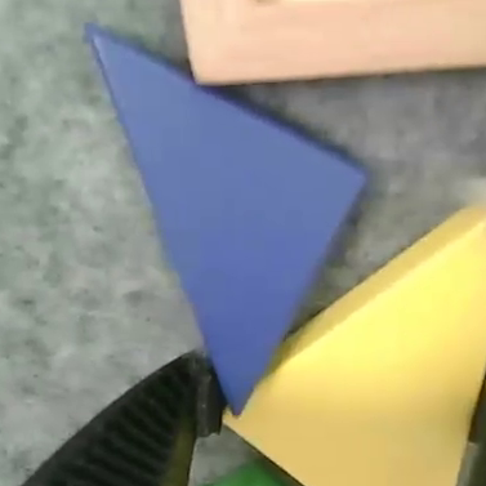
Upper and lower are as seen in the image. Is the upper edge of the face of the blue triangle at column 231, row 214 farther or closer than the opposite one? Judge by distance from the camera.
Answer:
closer
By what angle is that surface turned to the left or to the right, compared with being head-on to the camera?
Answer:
left by 6 deg
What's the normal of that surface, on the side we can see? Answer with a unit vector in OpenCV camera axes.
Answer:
x=-0.09, y=0.41, z=-0.91
